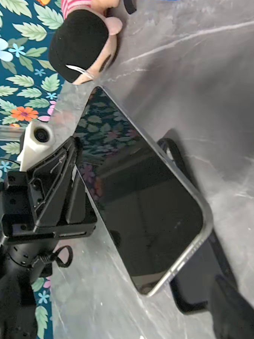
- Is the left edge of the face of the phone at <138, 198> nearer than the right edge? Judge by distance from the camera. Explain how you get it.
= Normal (right, down, forward): (-0.74, -0.10, -0.66)
Result: no
